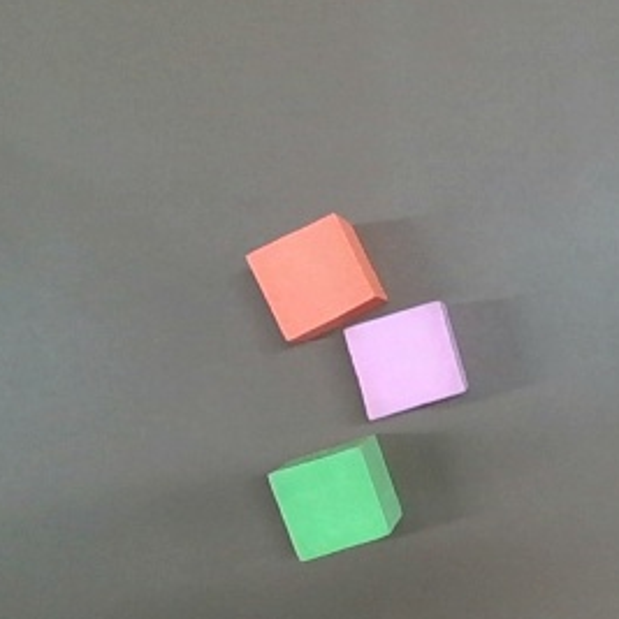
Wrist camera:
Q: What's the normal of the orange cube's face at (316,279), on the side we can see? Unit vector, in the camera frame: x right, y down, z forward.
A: x=-0.24, y=0.01, z=-0.97
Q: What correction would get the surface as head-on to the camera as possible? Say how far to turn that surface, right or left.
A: Turn it right by 13°.
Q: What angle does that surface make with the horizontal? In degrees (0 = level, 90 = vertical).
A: 1°.
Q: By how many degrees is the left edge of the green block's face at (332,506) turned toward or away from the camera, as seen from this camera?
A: Away from the camera by 14°.
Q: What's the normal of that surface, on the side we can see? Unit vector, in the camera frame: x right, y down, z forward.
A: x=-0.26, y=0.02, z=-0.97
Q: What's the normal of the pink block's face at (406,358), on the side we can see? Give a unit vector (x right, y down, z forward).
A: x=-0.24, y=-0.03, z=-0.97
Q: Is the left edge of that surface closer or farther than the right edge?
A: Farther.
